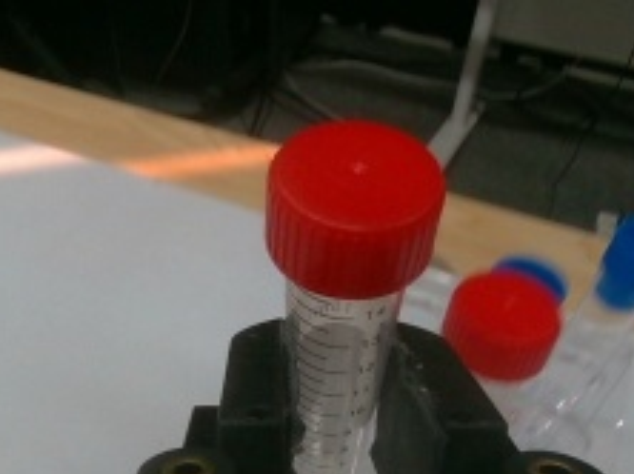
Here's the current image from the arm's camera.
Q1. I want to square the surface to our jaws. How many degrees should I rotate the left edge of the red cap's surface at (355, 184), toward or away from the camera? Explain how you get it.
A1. Normal (right, down, forward): (0.11, -0.66, -0.75)
Line between the fingertips: (1.00, 0.01, 0.08)
Result: turn it 2 degrees away from the camera

